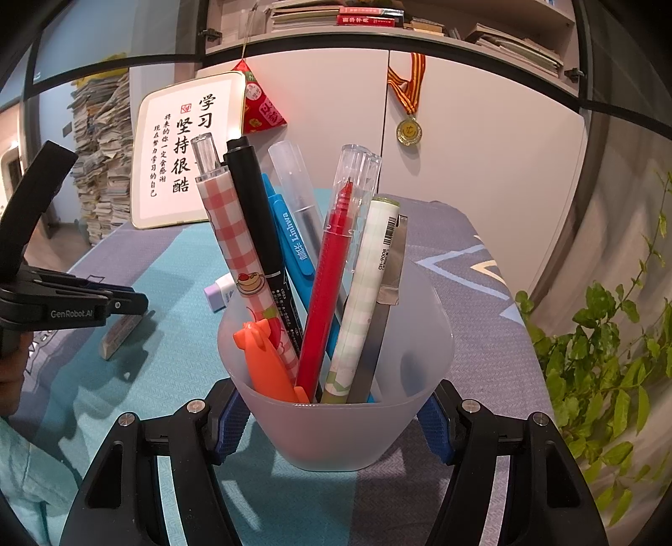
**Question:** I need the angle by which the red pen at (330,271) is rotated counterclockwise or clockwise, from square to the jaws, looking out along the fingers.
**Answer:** 13 deg clockwise.

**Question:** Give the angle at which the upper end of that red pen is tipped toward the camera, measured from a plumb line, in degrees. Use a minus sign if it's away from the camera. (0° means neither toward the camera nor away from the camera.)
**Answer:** -29

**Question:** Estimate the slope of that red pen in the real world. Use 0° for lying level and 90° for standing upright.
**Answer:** 59 deg.

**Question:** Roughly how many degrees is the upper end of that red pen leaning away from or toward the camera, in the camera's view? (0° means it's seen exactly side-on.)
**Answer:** 10 deg toward the camera.

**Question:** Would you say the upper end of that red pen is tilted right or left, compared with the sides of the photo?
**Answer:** Right.

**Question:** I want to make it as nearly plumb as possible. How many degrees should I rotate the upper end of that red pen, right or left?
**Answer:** Turn it 13 deg left.

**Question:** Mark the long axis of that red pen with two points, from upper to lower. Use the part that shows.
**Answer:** (360,146) and (301,397)

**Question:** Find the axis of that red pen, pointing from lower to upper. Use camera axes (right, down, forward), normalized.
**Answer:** (0.23, -0.96, -0.13)

